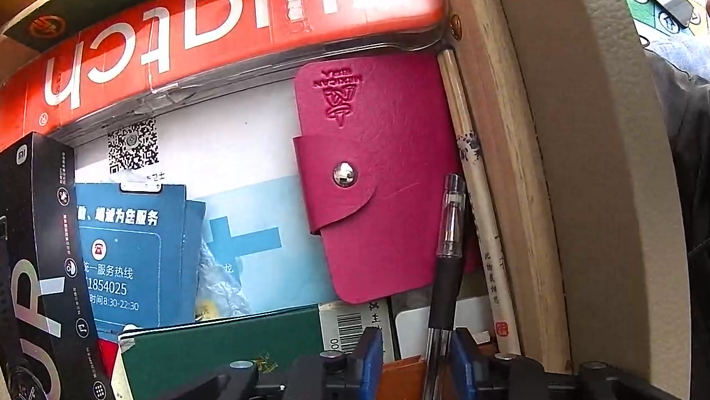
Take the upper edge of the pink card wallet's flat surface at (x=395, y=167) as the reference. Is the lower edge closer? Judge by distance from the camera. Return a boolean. True
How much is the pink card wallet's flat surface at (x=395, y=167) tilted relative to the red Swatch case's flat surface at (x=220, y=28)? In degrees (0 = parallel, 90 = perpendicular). 11 degrees
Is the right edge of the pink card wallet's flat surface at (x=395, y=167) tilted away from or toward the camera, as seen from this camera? Away from the camera
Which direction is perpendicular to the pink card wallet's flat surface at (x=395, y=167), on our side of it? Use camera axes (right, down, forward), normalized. (0.15, -0.12, -0.98)
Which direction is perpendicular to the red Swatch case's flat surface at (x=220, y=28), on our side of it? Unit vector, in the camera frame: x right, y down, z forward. (-0.03, -0.06, -1.00)
